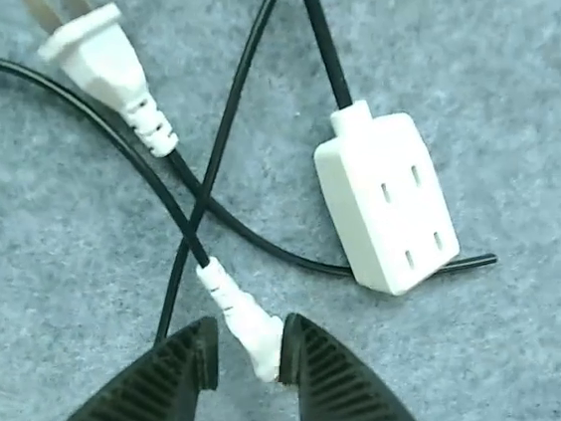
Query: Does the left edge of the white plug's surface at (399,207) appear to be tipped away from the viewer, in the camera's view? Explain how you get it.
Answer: Normal (right, down, forward): (0.39, 0.03, -0.92)
Result: no
